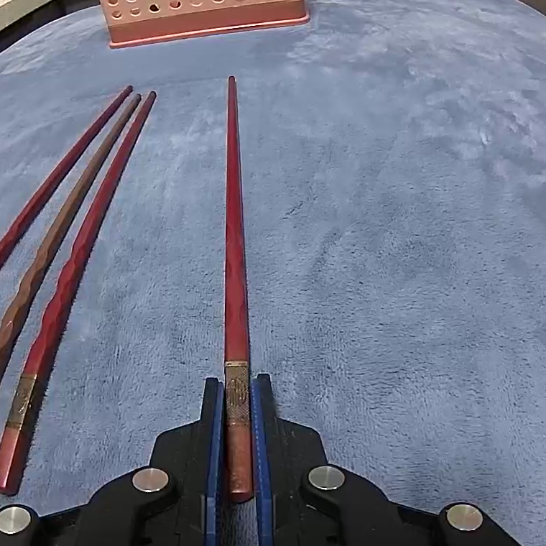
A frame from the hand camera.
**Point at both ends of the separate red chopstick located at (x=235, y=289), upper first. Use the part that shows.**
(x=231, y=76) and (x=239, y=502)

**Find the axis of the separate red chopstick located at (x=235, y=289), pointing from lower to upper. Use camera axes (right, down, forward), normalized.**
x=-0.07, y=-0.74, z=0.67

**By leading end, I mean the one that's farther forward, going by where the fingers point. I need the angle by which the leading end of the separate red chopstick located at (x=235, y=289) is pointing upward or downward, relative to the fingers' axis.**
Up by 34°.

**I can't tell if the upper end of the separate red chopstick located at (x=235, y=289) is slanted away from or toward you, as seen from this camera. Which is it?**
Away.

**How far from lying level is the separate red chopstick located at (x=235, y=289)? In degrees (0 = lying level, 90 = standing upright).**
0°.

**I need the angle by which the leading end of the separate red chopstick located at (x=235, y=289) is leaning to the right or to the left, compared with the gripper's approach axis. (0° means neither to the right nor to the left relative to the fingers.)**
Left by 1°.

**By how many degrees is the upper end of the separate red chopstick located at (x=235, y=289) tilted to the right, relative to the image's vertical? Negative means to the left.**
-1

